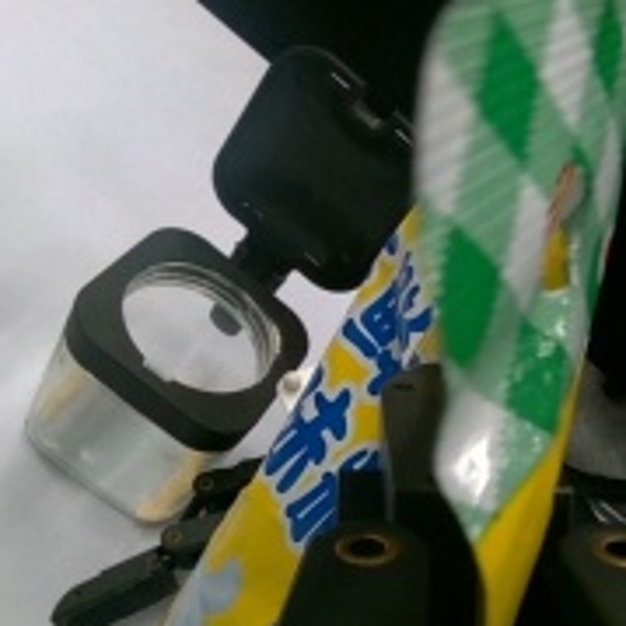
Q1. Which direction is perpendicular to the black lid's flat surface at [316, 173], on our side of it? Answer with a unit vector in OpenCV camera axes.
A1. (-0.34, 0.43, -0.84)

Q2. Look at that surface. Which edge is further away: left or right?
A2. The left edge

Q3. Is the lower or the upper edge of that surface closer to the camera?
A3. The upper edge

